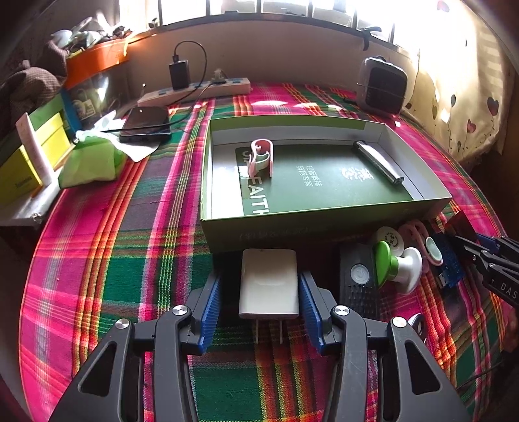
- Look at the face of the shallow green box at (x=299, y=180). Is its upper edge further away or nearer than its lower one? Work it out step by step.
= Normal (right, down, forward): [0.02, -0.65, -0.76]
Result: further away
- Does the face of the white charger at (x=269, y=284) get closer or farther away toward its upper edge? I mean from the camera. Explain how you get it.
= Normal (right, down, forward): [0.02, -0.70, -0.72]
Result: farther away
